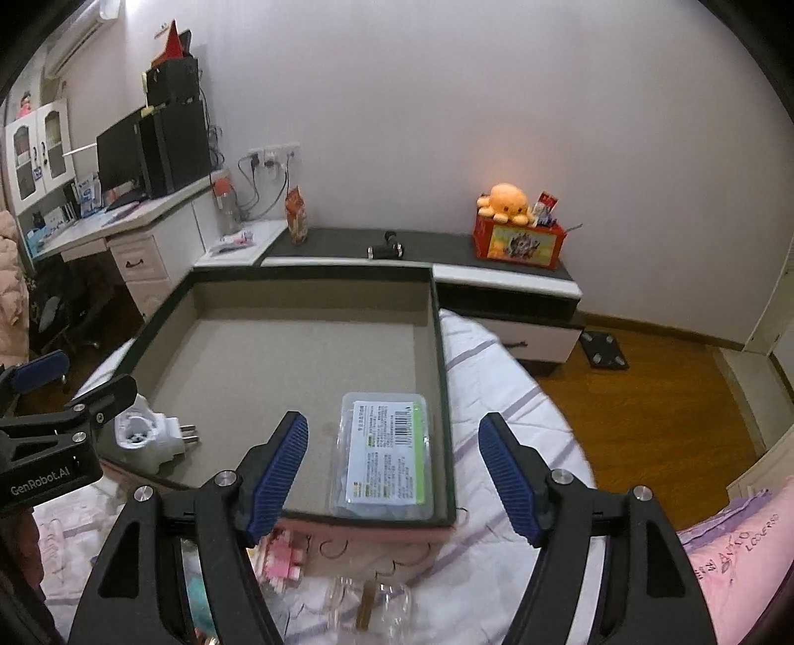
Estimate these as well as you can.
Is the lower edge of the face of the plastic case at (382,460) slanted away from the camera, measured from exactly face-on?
nope
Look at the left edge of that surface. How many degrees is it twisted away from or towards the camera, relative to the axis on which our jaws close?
towards the camera by 1°
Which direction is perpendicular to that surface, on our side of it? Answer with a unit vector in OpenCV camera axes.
(0.03, -0.76, -0.65)
